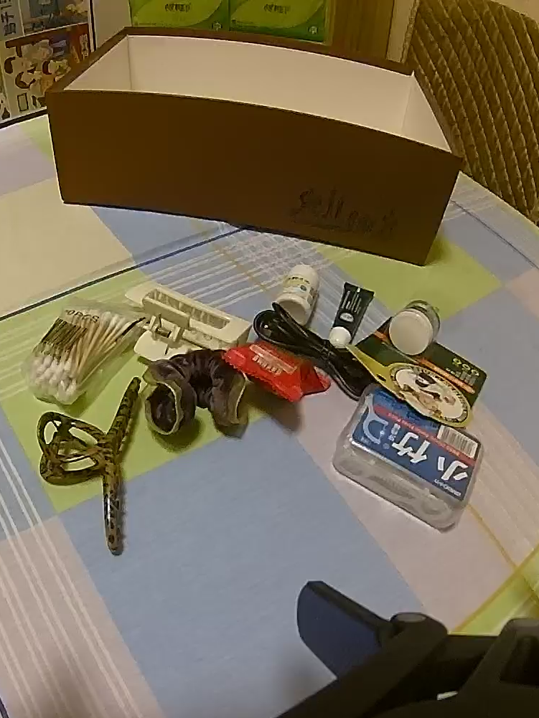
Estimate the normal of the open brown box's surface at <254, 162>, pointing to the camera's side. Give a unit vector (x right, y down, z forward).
[-0.14, 0.74, -0.66]
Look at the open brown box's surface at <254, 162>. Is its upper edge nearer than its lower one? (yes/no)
yes
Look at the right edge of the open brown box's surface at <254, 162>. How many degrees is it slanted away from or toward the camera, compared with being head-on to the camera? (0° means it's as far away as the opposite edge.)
8 deg toward
